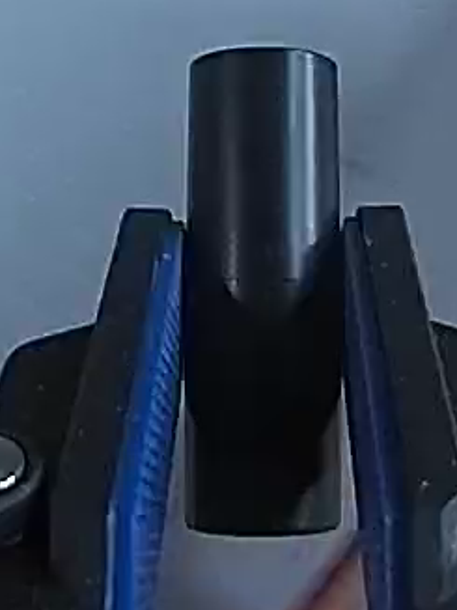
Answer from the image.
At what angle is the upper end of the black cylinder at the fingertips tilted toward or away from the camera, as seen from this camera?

toward by 2°

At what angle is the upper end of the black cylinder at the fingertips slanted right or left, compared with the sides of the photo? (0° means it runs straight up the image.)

left by 2°

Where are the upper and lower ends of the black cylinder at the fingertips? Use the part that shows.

(254, 49) and (273, 536)

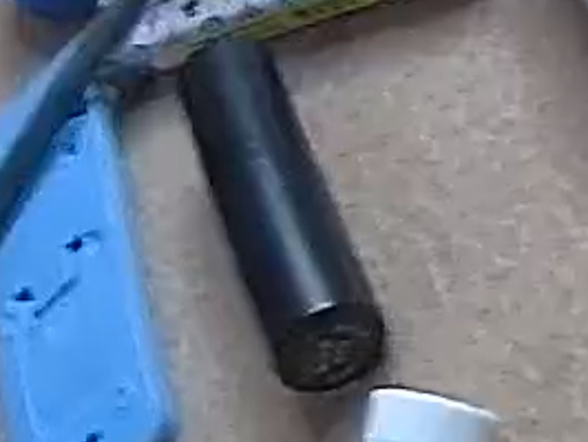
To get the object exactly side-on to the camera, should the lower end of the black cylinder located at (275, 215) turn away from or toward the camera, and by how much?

turn it away from the camera by 38°

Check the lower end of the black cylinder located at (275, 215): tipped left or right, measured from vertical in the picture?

right

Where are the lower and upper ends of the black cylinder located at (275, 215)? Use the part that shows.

(343, 387) and (216, 40)

